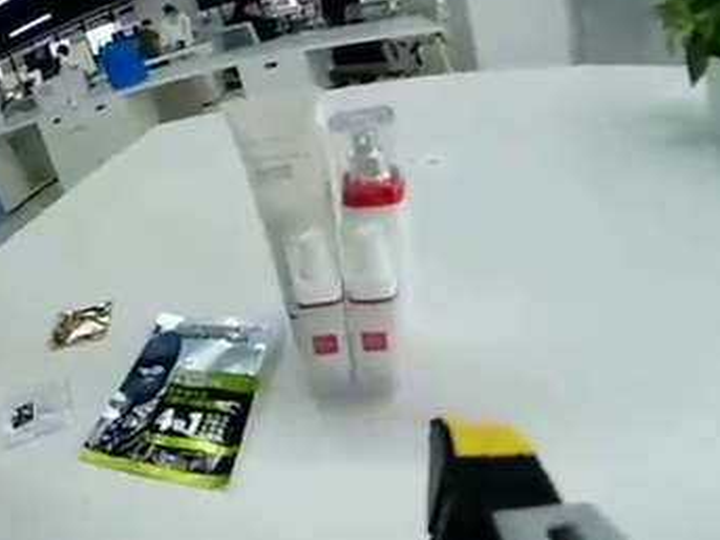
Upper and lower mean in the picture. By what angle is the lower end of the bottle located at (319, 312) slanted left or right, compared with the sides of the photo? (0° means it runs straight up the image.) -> right by 10 degrees
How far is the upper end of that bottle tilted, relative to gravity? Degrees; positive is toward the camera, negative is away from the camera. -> -7
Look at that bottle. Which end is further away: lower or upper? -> lower
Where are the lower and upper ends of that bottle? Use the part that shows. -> (331, 393) and (303, 230)
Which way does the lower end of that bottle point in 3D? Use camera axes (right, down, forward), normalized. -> (0.13, 0.87, 0.47)
